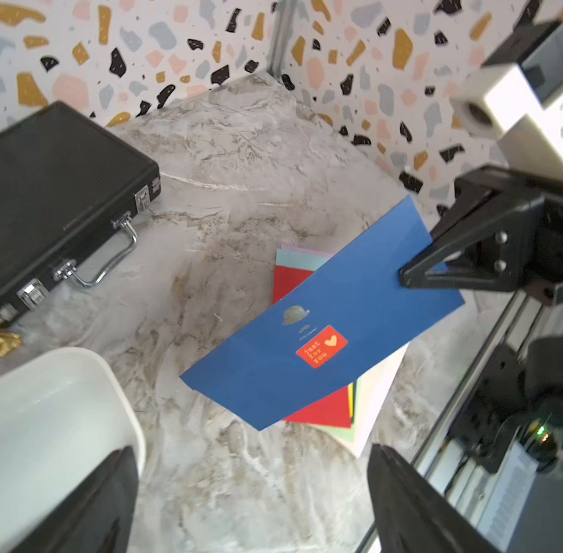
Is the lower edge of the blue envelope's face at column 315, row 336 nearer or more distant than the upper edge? More distant.
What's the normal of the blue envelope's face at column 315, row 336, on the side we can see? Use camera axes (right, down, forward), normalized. [0.12, 0.50, -0.85]
